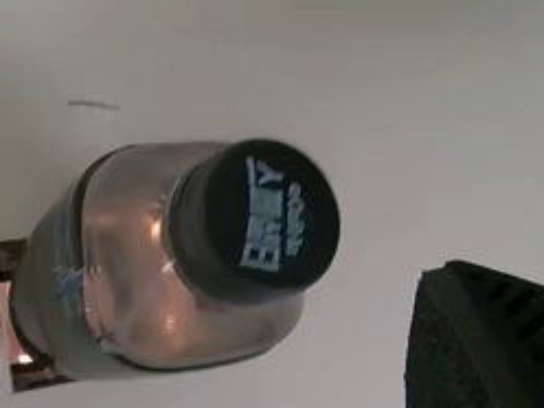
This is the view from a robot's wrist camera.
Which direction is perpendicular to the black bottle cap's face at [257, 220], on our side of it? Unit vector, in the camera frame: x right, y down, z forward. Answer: [0.48, -0.26, -0.84]
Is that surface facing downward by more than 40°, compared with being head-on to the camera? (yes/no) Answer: No.
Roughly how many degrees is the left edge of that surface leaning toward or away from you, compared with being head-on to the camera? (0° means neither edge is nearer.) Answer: Toward me by 29°.
